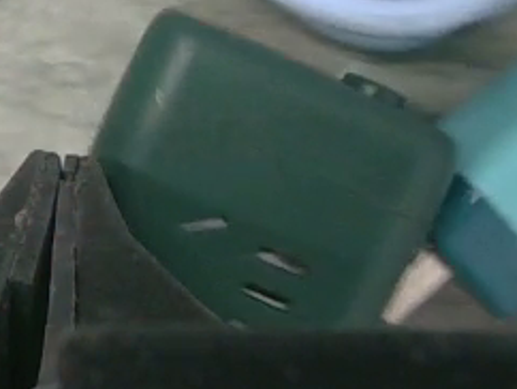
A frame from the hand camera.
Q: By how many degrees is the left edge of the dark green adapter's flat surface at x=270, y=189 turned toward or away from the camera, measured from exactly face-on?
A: toward by 9°
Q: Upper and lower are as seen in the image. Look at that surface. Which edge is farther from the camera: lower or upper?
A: lower
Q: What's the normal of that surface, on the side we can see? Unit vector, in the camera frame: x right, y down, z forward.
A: (0.13, 0.19, -0.97)
